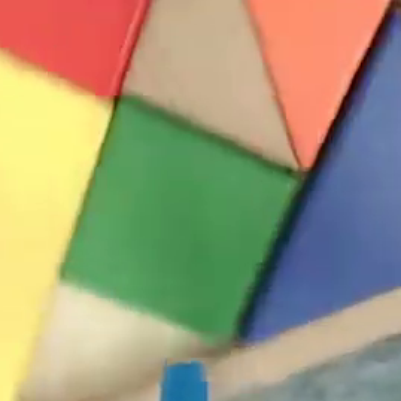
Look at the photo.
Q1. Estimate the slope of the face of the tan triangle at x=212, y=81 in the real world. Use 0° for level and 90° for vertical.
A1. 2°.

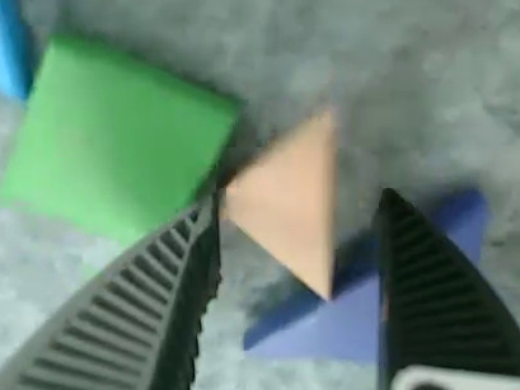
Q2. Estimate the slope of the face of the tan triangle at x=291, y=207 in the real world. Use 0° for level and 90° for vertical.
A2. 6°.

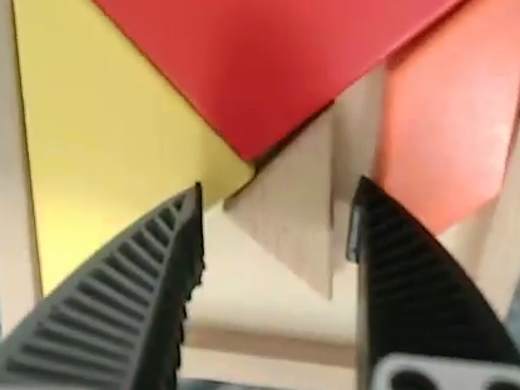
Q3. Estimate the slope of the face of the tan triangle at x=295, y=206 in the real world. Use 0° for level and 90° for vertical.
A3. 16°.

